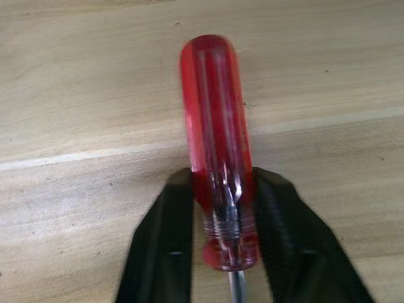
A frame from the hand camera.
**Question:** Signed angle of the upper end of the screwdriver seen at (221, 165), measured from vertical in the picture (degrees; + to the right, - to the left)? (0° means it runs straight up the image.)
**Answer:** -7

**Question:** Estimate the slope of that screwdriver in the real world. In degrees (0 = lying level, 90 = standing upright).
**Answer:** 4 degrees

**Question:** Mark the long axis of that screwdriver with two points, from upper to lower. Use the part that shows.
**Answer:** (204, 35) and (238, 302)

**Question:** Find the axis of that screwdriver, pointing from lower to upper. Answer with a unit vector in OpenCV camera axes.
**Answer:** x=-0.13, y=-0.99, z=0.04

